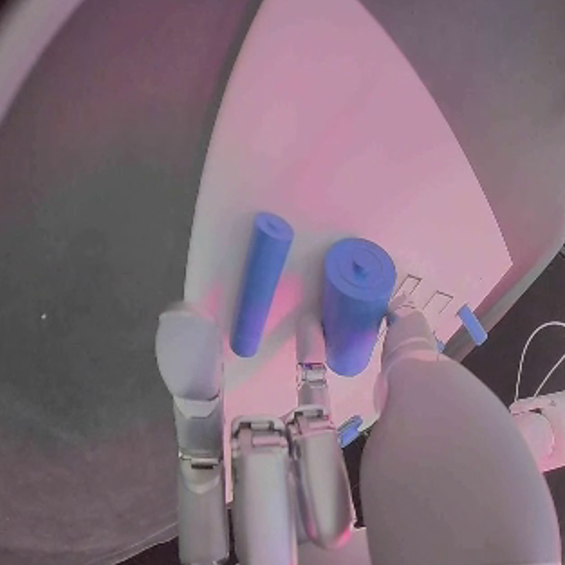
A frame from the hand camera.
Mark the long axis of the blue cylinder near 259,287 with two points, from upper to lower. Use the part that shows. 281,218 and 241,356
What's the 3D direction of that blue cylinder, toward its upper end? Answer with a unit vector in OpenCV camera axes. (0.34, -0.78, -0.52)
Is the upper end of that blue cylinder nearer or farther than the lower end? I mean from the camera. nearer
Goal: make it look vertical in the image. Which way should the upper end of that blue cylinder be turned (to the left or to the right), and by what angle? turn it left by 16°
